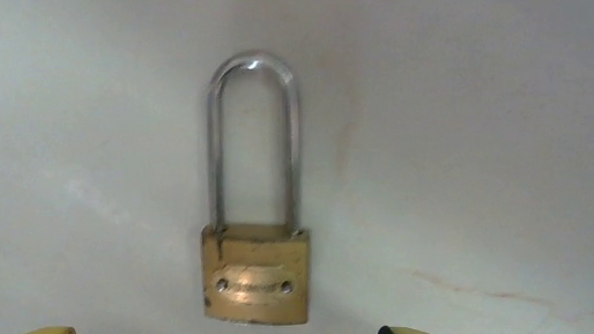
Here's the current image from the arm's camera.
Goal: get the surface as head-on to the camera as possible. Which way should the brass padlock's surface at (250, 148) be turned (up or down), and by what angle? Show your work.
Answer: Normal (right, down, forward): x=-0.05, y=0.20, z=-0.98
Result: Turn it 9° up.
